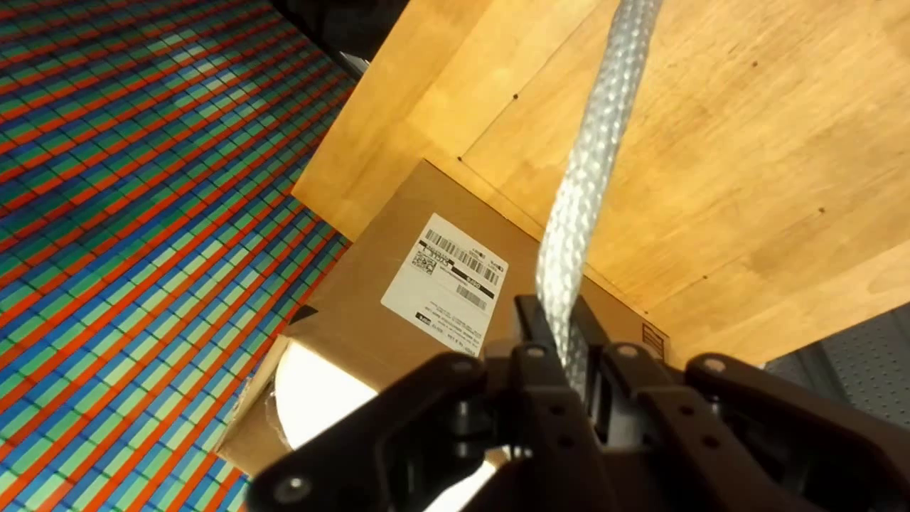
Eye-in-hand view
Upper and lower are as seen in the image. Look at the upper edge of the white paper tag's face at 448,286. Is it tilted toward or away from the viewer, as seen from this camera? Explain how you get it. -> Normal (right, down, forward): x=0.49, y=-0.60, z=-0.63
Result: away from the viewer
